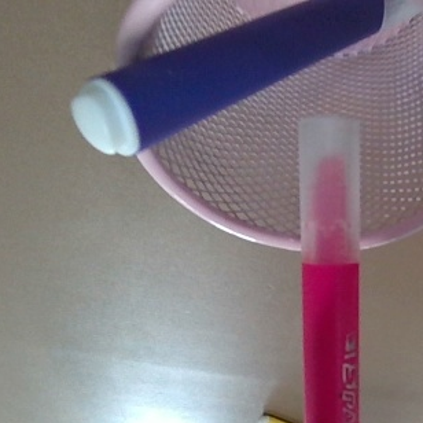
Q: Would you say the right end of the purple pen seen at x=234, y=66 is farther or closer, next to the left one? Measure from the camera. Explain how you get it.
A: Ends: right x=385, y=6; left x=79, y=129
Axis, left to right (right, down, forward): x=0.72, y=-0.46, z=0.51
Result: farther
